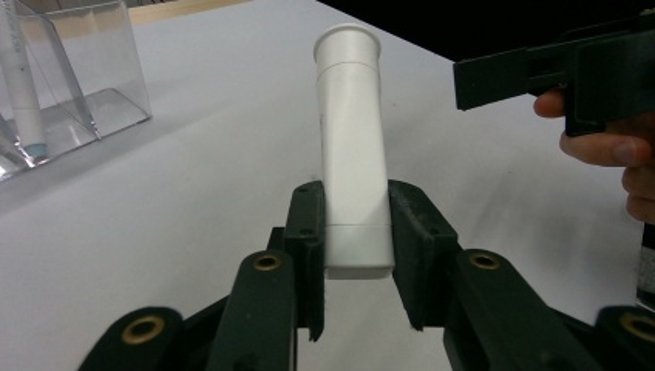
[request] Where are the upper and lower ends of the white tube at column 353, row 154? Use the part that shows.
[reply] column 346, row 23 and column 360, row 278
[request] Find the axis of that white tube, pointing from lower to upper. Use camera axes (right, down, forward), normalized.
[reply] (-0.01, -0.90, 0.43)
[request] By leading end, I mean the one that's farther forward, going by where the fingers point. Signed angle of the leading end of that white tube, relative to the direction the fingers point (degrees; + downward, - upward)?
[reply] -47
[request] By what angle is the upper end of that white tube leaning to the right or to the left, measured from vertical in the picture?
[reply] left by 3 deg
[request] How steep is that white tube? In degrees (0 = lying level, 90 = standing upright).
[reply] 19 deg
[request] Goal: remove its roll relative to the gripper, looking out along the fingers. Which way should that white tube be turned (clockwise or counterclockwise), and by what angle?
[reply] turn it CW by 1 deg
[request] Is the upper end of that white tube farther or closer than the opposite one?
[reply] farther
